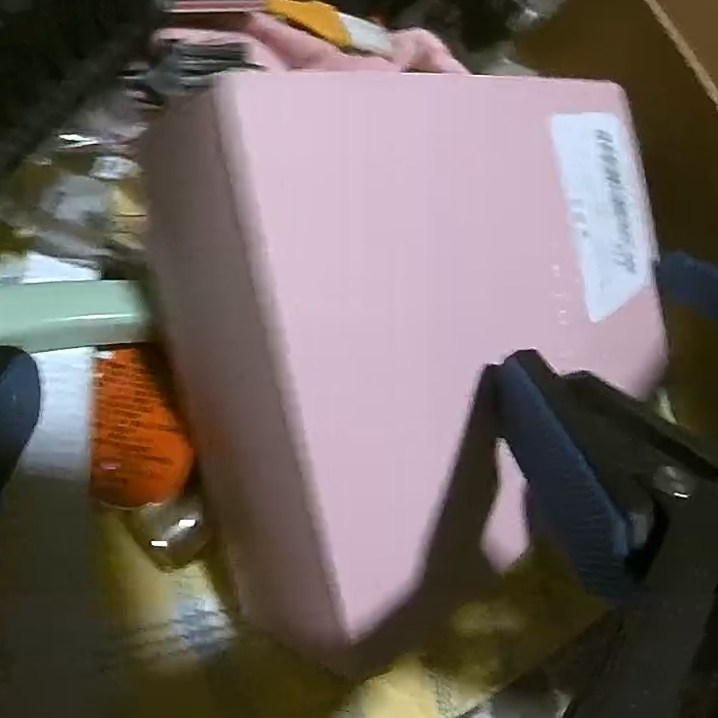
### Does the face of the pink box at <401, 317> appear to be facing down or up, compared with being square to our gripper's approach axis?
Up.

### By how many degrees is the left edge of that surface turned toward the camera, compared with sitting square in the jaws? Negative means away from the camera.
32

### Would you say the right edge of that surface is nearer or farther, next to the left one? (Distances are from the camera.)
Farther.

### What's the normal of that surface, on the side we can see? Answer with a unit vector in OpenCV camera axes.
x=0.66, y=0.03, z=-0.75

